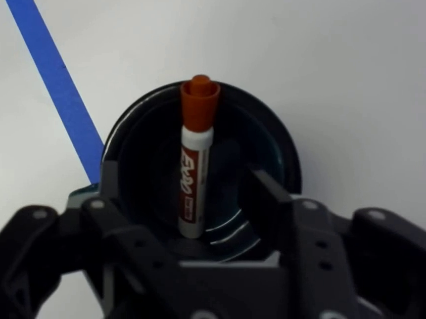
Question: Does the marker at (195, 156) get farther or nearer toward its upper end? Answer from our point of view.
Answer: Nearer.

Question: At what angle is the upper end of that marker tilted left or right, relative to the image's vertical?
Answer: 5 degrees right.

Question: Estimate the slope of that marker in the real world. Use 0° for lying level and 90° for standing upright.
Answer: 45 degrees.

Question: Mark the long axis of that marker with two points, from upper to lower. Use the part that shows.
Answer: (202, 75) and (188, 238)

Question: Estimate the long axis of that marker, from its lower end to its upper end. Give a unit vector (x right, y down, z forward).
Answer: [0.09, -0.74, -0.66]

